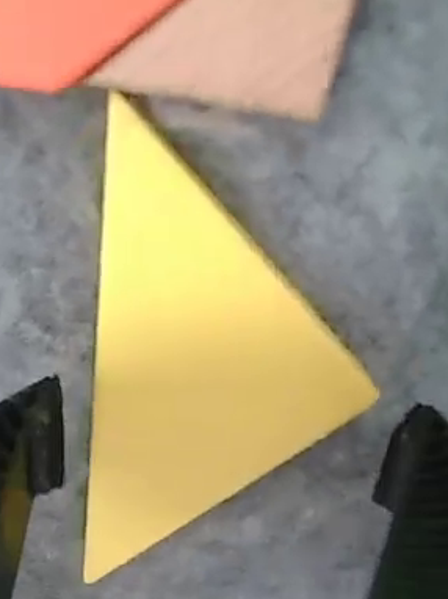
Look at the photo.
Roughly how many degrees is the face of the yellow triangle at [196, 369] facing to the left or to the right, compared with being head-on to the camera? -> Right by 3 degrees.
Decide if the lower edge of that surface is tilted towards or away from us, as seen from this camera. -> Away.
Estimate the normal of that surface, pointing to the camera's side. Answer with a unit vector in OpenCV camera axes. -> (0.08, 0.44, -0.90)
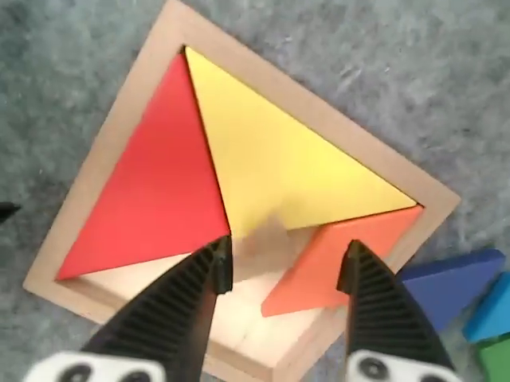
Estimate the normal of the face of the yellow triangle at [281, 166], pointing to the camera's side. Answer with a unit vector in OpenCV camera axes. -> (0.05, 0.34, -0.94)
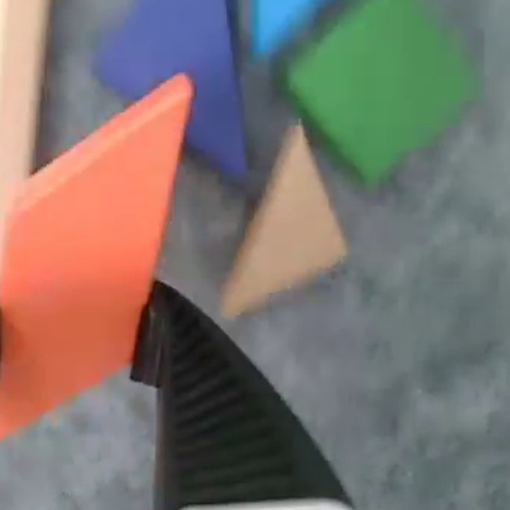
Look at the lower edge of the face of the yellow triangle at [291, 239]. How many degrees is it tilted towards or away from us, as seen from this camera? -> Away by 13 degrees.
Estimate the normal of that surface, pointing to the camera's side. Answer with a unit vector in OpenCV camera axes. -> (0.30, 0.23, -0.92)
